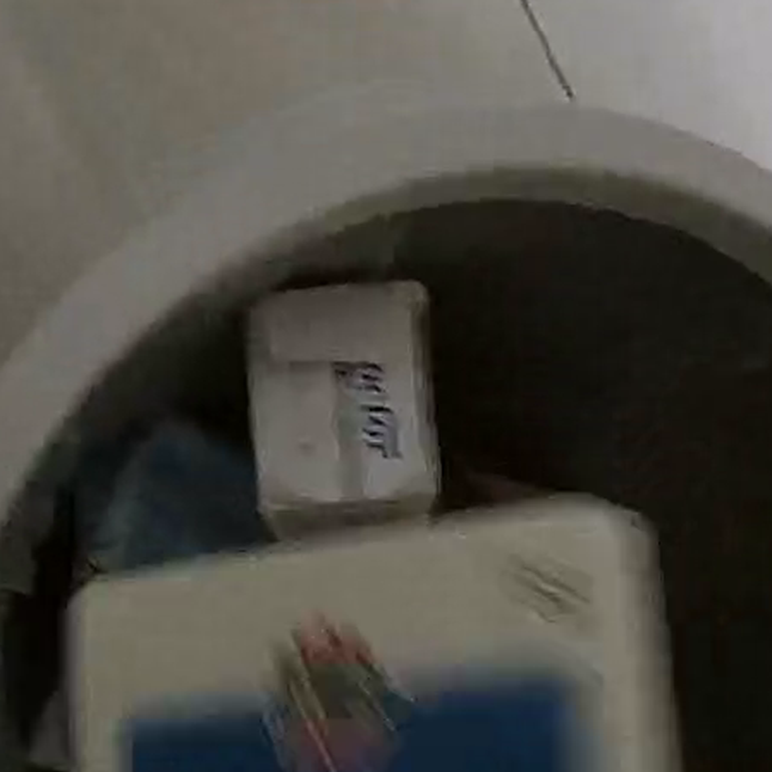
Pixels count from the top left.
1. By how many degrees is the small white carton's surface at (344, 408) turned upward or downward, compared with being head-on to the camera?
12° up
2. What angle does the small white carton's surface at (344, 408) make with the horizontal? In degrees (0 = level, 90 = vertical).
18°
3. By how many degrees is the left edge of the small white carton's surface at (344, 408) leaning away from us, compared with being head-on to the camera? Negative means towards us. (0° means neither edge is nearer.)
-5
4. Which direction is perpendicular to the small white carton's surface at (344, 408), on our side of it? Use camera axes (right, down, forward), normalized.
[0.12, -0.22, -0.97]
